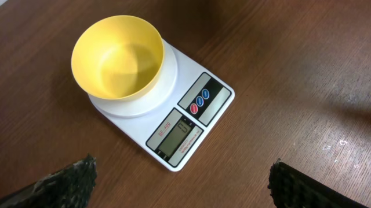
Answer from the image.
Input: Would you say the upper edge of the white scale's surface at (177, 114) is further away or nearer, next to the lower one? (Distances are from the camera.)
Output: further away
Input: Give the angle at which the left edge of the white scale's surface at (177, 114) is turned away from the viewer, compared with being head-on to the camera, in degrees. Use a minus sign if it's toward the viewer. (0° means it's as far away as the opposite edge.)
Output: 0
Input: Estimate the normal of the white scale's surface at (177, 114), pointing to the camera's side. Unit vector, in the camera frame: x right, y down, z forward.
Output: x=0.04, y=-0.22, z=-0.97
